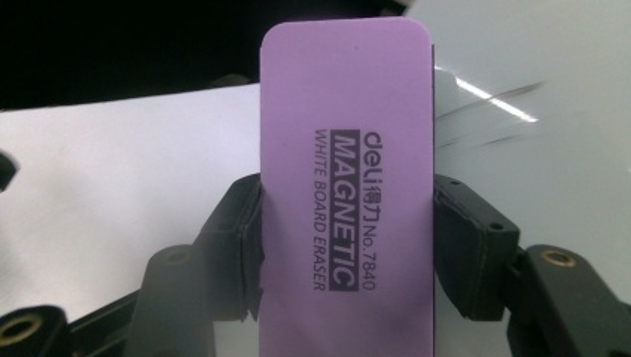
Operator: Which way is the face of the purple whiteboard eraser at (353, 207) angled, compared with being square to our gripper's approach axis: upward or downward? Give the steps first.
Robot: Normal (right, down, forward): [-0.09, -0.01, -1.00]
Fingers: [-0.01, -0.31, 0.95]
Result: Up
